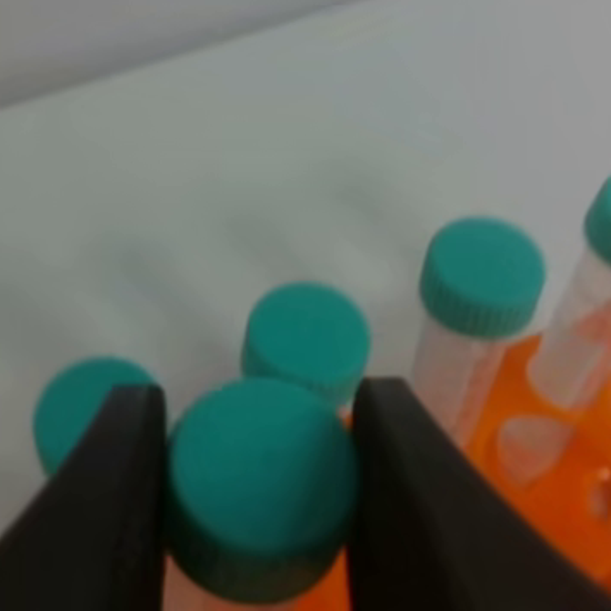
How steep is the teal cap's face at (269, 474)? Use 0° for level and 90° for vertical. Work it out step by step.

Normal (right, down, forward): x=0.12, y=-0.65, z=-0.75
Up: x=0.09, y=-0.58, z=-0.81
Result: 6 degrees

